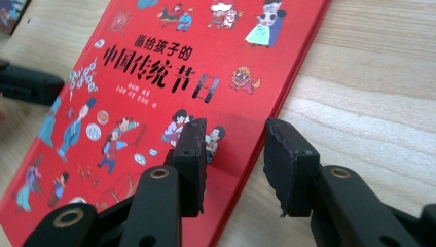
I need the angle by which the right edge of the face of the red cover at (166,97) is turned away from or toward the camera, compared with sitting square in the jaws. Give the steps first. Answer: Normal (right, down, forward): [-0.37, -0.25, -0.89]
Line between the fingertips: [1.00, 0.01, 0.01]
Result: 23 deg toward.
